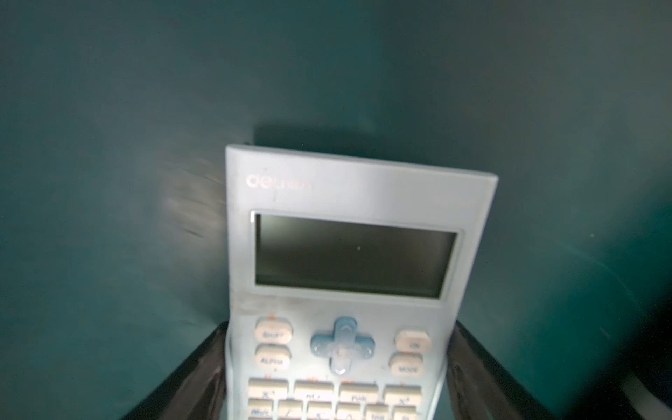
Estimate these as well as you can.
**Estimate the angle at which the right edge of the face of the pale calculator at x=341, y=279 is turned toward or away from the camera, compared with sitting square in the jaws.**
Away from the camera by 2°

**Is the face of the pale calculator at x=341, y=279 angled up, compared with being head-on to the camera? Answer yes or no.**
No

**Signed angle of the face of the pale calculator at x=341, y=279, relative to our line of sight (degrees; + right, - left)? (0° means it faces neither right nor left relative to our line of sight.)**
5

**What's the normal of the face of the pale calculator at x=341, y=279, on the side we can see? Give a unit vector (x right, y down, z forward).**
(0.05, 0.27, -0.96)

